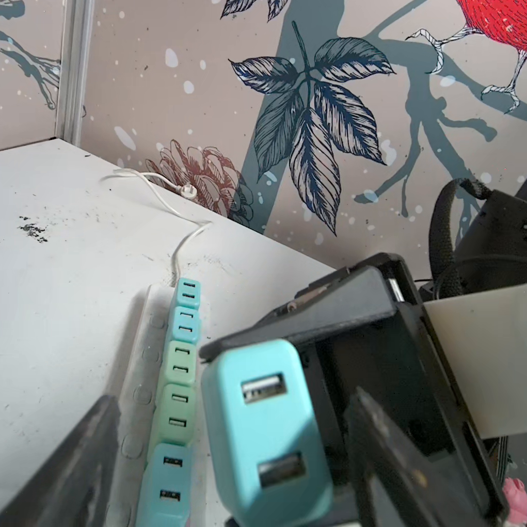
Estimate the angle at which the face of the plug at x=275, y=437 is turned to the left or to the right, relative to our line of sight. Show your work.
Normal (right, down, forward): x=0.19, y=-0.34, z=-0.92
Result: To the right by 12 degrees.
